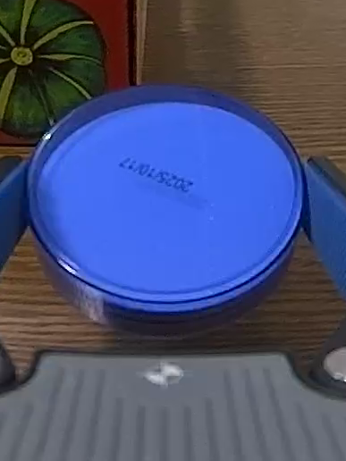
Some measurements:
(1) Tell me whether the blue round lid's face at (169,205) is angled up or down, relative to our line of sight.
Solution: Up
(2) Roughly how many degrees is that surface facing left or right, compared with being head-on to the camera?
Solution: Right by 2 deg
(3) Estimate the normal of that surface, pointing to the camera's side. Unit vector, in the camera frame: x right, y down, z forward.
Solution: x=0.02, y=-0.59, z=-0.81
